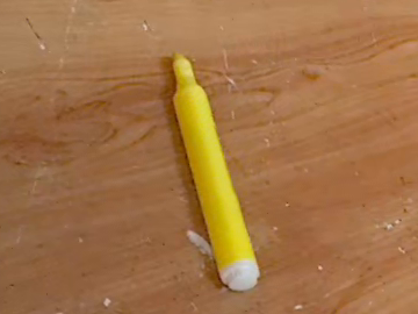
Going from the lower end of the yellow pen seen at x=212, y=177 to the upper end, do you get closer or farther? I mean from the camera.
Farther
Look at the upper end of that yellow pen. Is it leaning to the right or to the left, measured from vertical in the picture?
Left
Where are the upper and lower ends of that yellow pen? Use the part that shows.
x=177, y=55 and x=243, y=291
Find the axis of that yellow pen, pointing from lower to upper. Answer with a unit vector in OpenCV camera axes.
[-0.18, -0.74, 0.65]
